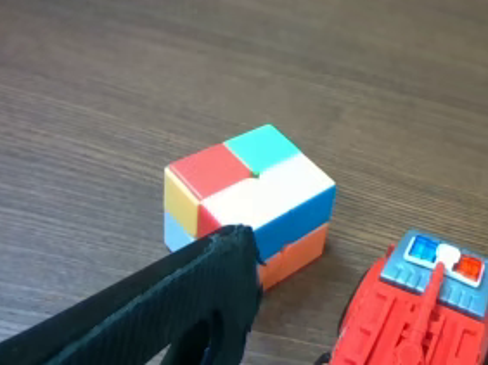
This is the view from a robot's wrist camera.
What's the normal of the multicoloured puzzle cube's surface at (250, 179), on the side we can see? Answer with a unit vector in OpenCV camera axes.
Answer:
(0.07, -0.69, -0.72)
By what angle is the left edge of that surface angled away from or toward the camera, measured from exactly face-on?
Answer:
6° toward
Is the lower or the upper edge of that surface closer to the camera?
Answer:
lower
